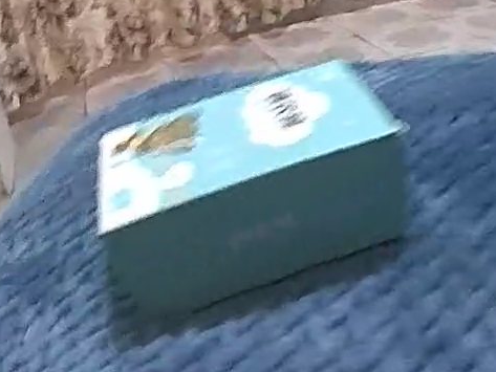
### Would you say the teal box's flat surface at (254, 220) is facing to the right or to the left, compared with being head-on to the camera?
Right

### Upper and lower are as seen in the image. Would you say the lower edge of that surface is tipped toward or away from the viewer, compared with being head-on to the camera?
Away

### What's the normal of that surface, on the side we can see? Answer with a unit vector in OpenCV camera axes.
[0.17, 0.45, -0.88]

